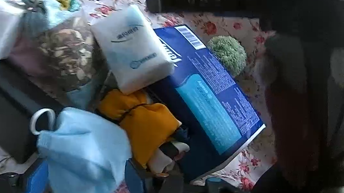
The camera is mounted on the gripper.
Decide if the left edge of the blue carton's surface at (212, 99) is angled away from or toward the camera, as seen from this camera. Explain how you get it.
Normal (right, down, forward): x=0.43, y=-0.53, z=-0.73
Result: toward

